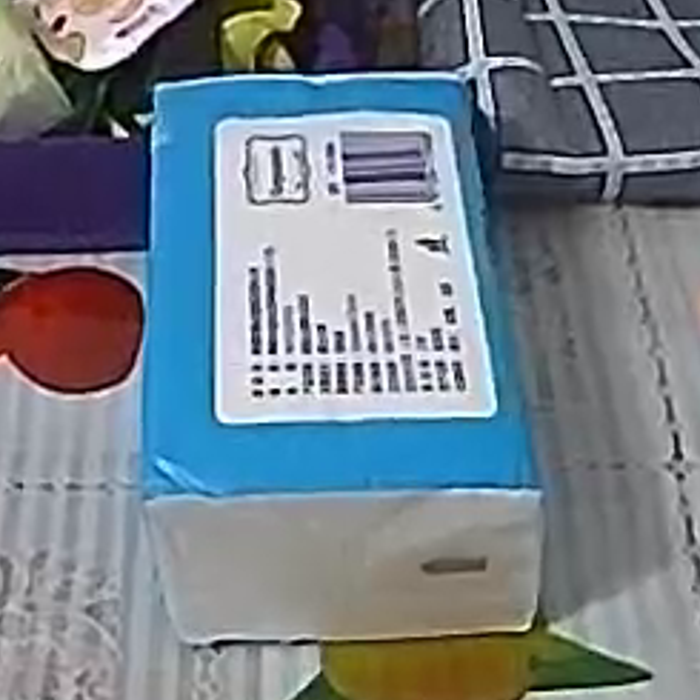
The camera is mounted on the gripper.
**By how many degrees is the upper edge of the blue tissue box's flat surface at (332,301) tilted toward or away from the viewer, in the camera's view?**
away from the viewer by 47 degrees

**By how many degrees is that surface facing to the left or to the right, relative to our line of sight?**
0 degrees

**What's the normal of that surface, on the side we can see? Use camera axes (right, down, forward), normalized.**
(0.01, -0.71, -0.70)

